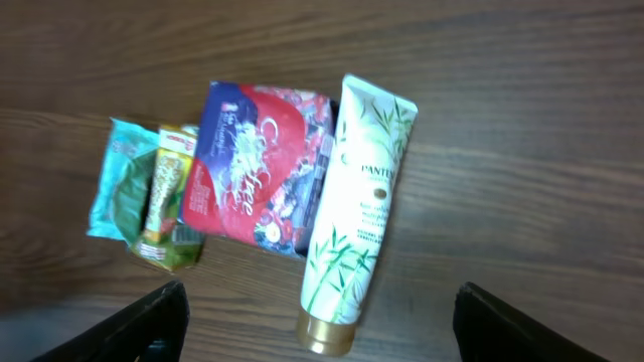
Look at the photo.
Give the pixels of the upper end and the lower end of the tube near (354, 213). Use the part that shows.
(384, 81) and (321, 353)

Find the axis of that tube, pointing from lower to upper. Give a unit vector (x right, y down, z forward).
[0.23, -0.97, 0.02]

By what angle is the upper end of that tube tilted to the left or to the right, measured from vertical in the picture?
13 degrees right.

